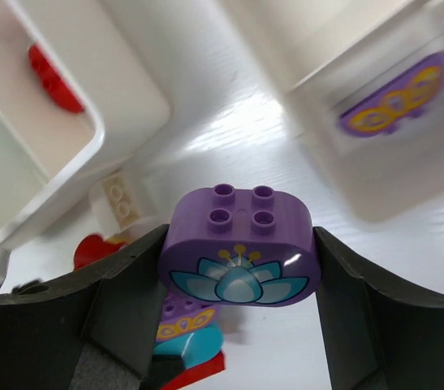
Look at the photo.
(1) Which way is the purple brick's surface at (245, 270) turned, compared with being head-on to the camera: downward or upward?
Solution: Down
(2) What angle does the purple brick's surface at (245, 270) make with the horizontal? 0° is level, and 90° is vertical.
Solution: 19°
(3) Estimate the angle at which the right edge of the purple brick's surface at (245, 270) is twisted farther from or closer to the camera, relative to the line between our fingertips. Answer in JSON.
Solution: {"direction": "none", "degrees": 0}
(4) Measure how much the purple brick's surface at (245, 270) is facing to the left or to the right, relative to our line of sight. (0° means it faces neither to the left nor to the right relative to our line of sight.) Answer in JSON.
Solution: {"direction": "left", "degrees": 3}
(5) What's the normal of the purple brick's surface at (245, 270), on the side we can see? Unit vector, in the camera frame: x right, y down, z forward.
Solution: x=-0.10, y=0.52, z=-0.85
